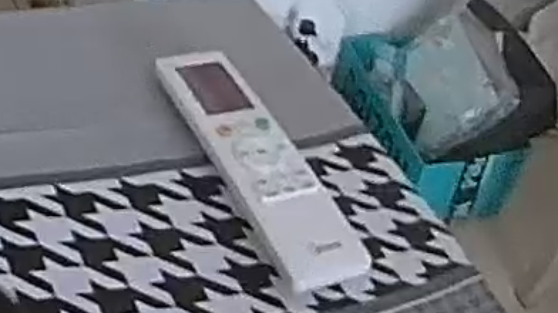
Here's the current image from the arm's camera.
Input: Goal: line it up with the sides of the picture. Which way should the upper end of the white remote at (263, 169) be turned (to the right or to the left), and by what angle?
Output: Turn it right by 35°.
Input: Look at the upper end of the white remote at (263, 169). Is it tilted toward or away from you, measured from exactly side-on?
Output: Away.
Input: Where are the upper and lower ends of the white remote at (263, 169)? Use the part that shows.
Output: (174, 46) and (346, 293)
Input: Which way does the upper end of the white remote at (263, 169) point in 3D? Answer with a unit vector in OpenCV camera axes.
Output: (-0.50, -0.63, 0.59)
